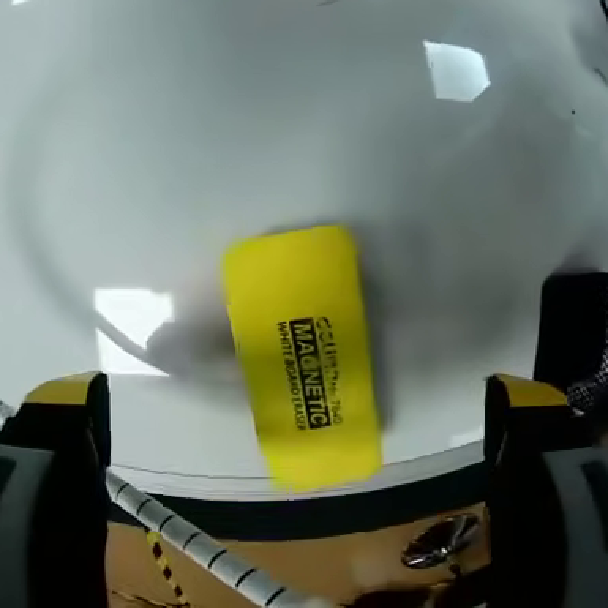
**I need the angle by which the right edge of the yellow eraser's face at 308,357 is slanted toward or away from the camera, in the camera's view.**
4 degrees away.

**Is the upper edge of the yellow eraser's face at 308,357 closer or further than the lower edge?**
Closer.

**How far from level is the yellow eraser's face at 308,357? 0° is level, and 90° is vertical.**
2 degrees.

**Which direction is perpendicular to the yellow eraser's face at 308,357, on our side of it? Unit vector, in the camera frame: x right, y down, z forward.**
(0.05, 0.11, -0.99)

